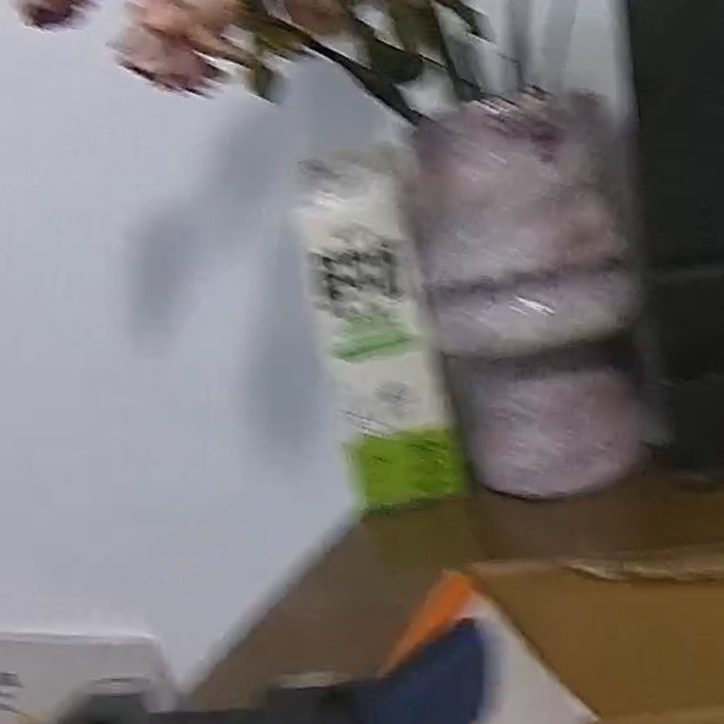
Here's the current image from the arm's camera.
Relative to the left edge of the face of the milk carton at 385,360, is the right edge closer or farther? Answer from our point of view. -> Closer.
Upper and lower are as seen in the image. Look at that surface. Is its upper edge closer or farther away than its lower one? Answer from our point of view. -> Closer.
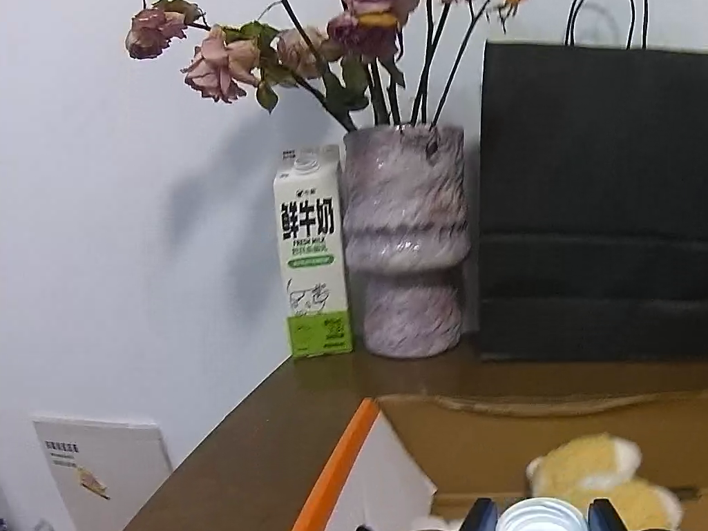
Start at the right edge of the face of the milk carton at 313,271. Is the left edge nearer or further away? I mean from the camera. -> Further away.
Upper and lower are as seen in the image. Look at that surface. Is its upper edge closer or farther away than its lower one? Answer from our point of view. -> Closer.
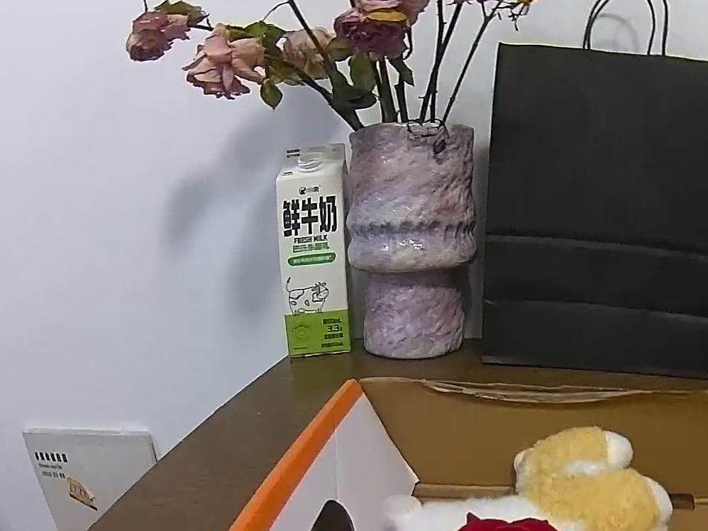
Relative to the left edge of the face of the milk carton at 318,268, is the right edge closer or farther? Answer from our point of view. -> Closer.
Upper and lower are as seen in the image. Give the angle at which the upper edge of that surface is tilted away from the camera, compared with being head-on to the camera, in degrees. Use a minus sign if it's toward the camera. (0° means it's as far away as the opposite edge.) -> -6
